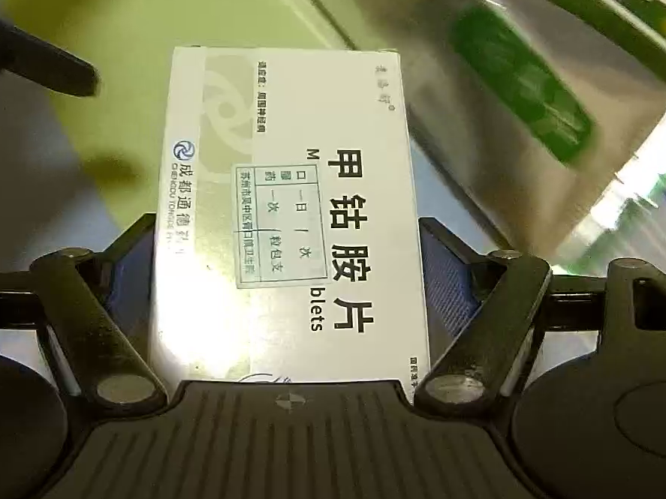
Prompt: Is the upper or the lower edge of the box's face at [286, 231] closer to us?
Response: the lower edge

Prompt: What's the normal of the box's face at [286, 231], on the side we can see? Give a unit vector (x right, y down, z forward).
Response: (0.07, -0.24, -0.97)

